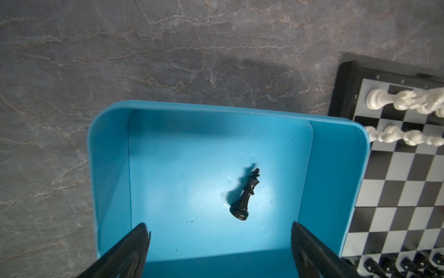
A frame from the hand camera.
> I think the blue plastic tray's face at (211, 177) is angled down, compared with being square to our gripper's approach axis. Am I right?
Nope
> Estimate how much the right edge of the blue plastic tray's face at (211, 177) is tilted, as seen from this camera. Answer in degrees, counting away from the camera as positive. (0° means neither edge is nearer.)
7
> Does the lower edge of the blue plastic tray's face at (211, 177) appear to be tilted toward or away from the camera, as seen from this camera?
Away
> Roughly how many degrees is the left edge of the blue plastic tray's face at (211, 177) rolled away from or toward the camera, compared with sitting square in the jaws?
9 degrees toward
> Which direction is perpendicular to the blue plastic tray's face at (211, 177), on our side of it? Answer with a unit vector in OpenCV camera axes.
(0.18, 0.19, -0.97)
